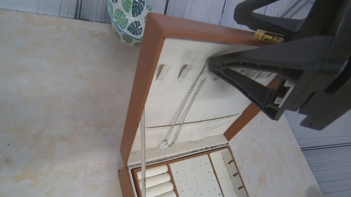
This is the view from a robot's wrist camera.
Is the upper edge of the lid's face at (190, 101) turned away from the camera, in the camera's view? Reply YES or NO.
NO
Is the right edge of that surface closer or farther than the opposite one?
farther
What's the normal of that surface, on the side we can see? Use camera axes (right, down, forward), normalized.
[0.46, 0.69, -0.55]
